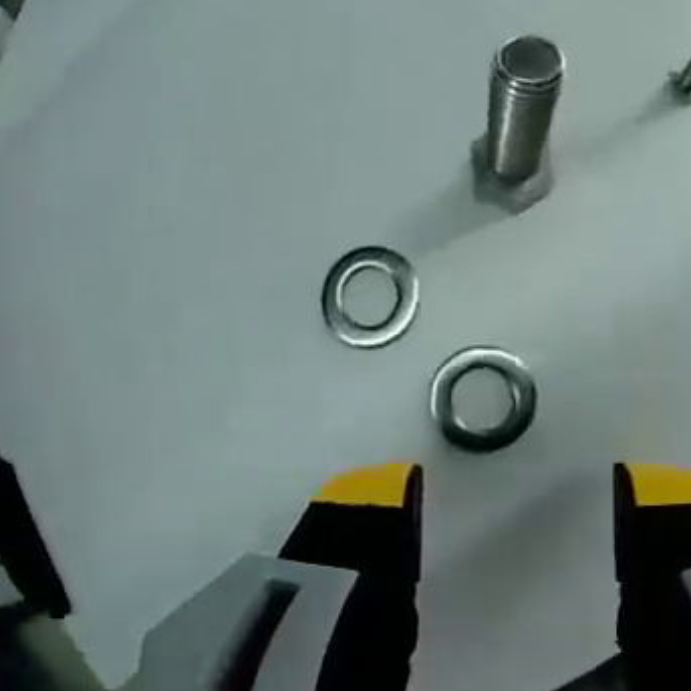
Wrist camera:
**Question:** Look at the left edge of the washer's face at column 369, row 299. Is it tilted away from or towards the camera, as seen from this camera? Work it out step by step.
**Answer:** Normal (right, down, forward): [-0.32, -0.08, -0.94]
Result: away from the camera

